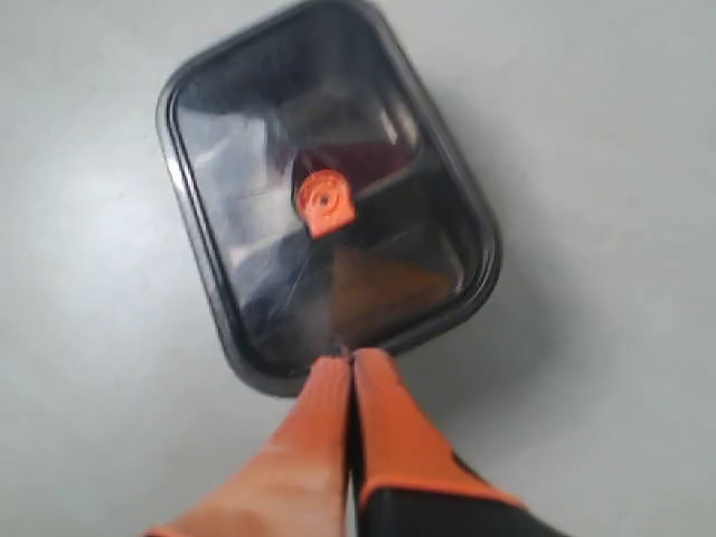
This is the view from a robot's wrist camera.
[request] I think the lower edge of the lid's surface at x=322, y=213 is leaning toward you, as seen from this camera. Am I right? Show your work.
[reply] Normal (right, down, forward): [-0.16, -0.30, -0.94]
Result: Yep
